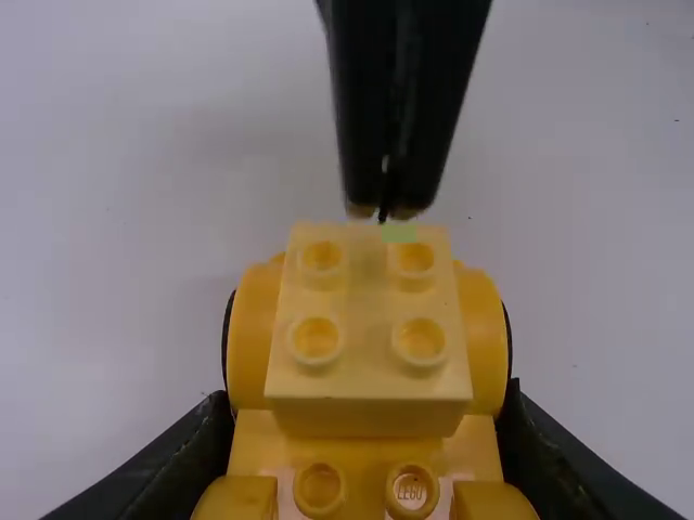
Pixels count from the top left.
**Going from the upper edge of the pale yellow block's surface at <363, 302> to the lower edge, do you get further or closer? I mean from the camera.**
closer

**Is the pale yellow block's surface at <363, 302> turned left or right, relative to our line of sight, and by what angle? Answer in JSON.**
{"direction": "right", "degrees": 2}

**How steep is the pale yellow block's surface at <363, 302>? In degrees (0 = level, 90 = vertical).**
1°

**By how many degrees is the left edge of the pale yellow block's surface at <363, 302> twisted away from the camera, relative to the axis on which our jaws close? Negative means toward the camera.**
-1

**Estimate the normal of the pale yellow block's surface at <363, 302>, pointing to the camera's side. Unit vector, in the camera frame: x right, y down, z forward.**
[0.00, -0.59, -0.80]

